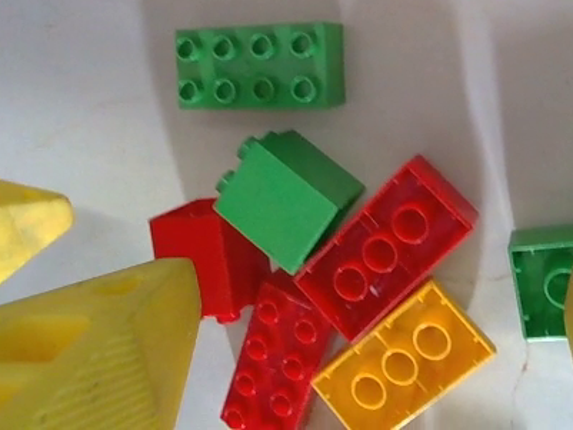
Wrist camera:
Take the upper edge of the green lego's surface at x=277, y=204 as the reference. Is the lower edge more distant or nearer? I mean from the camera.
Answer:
More distant.
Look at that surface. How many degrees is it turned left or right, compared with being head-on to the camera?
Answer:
27° left.
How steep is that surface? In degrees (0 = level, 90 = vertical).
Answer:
0°.
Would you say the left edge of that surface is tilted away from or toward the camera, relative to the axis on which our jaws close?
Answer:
Away from the camera.
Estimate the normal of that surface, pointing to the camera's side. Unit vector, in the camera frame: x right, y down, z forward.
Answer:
(-0.43, 0.25, -0.87)
